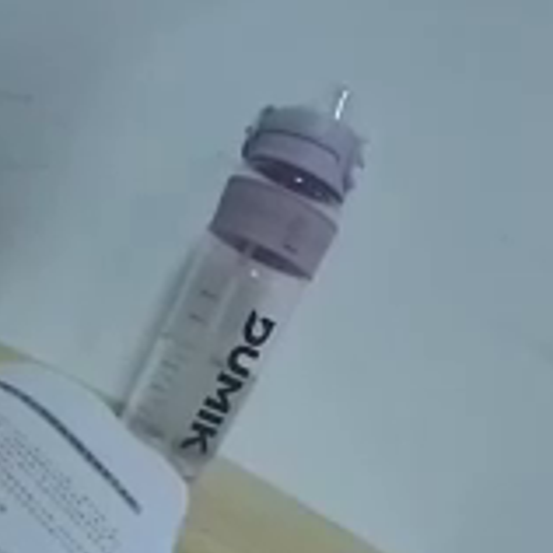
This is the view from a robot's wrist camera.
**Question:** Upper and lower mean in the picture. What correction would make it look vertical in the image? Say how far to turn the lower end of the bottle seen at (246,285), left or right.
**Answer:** Turn it right by 25°

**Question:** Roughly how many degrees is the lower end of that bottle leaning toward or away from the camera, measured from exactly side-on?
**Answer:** Toward by 5°

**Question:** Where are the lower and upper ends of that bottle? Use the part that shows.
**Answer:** (157,463) and (332,84)

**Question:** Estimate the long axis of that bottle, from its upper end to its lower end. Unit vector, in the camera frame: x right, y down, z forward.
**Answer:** (-0.42, 0.90, -0.11)

